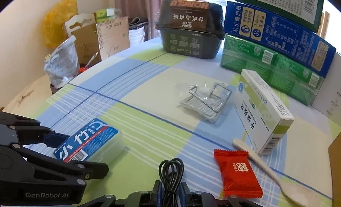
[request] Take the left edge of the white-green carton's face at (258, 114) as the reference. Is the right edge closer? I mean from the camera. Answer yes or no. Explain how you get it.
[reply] Normal (right, down, forward): [-1.00, 0.00, -0.07]
Result: Yes.
